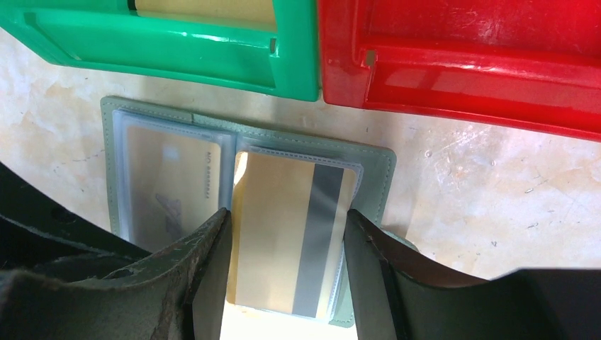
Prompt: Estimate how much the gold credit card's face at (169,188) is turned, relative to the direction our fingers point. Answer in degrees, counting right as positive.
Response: -19

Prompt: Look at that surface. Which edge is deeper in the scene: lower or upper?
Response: The lower edge

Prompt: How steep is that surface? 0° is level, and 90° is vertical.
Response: 6°

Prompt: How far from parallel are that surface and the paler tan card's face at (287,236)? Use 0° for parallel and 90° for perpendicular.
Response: 12°

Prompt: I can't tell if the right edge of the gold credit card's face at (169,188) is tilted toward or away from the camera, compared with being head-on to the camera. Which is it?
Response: Toward the camera

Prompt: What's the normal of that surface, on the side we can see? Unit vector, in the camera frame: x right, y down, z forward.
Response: [-0.27, 0.24, -0.93]

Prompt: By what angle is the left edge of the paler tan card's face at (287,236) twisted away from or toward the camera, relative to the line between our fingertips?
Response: Away from the camera by 7°

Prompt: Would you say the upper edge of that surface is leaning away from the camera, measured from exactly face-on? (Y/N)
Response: N

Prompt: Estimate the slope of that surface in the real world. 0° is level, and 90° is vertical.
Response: 8°

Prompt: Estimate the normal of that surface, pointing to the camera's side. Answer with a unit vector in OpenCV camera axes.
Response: [-0.11, 0.38, -0.92]

